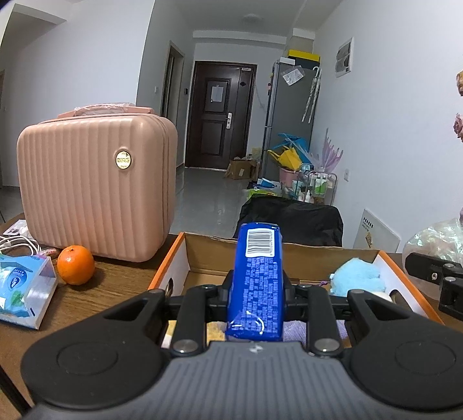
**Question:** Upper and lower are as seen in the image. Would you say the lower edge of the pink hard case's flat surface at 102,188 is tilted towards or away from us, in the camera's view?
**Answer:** away from us

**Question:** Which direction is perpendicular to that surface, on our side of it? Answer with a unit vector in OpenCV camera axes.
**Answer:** [-0.02, 0.35, -0.94]

